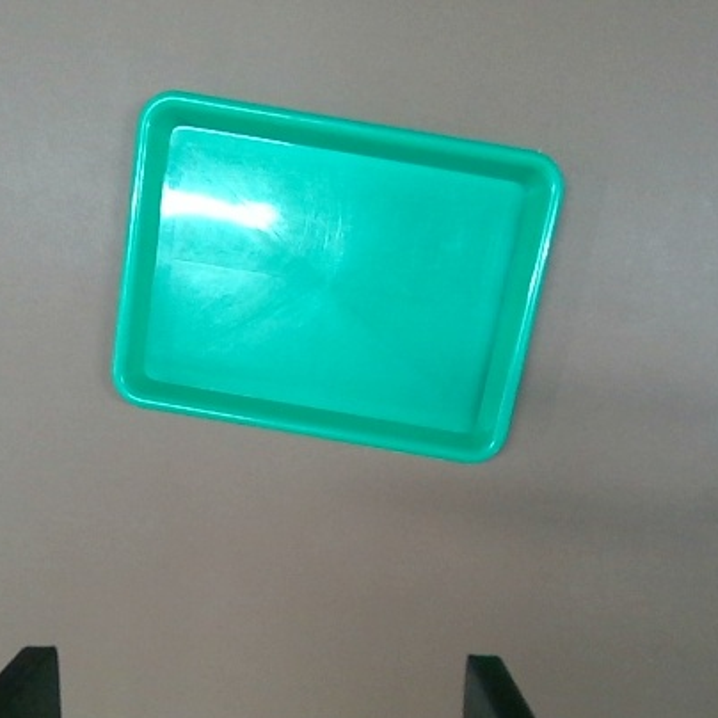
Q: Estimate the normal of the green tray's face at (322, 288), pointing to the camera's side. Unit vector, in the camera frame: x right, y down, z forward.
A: (0.03, 0.12, -0.99)
